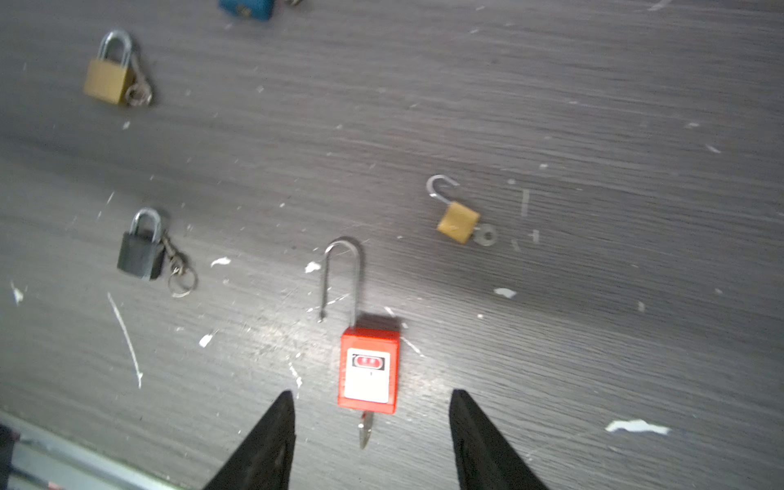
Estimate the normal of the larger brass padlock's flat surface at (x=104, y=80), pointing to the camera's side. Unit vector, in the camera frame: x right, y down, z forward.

[-0.09, 0.01, -1.00]

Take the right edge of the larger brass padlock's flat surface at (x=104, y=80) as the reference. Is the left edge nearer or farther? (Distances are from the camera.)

farther

